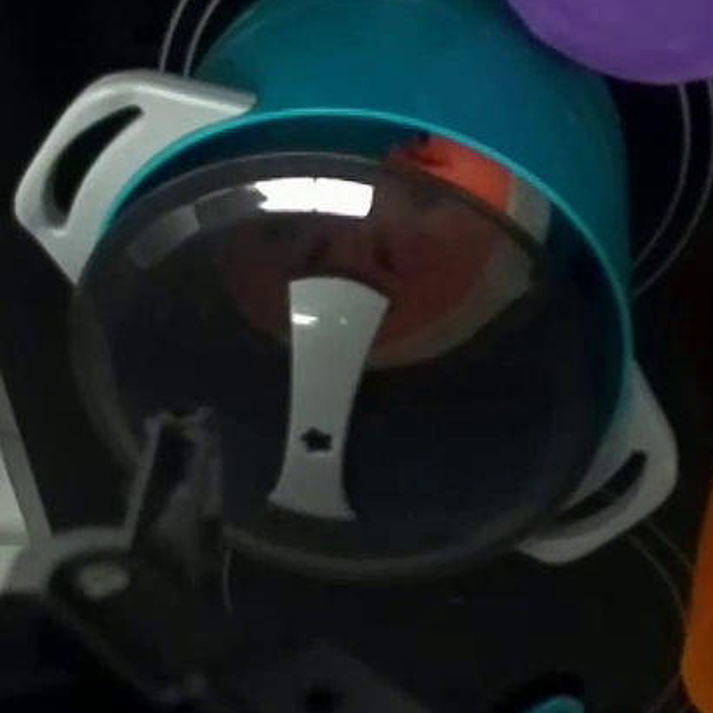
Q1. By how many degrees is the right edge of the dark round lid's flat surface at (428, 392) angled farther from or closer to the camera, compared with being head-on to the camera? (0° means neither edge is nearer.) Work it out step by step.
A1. Normal (right, down, forward): [0.01, 0.61, -0.80]
Result: Farther by 4°

